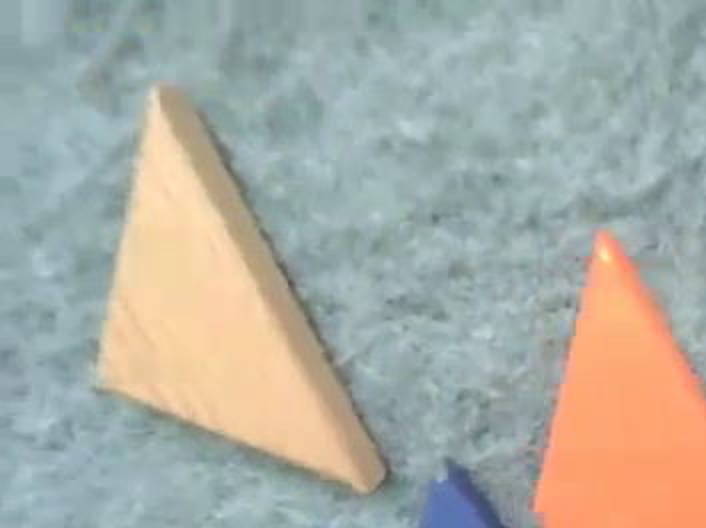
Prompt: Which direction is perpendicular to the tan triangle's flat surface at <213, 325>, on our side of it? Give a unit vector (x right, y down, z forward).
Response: x=-0.33, y=0.15, z=-0.93

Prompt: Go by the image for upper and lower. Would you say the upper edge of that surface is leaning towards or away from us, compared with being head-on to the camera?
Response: Towards us

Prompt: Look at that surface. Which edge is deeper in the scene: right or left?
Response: The left edge

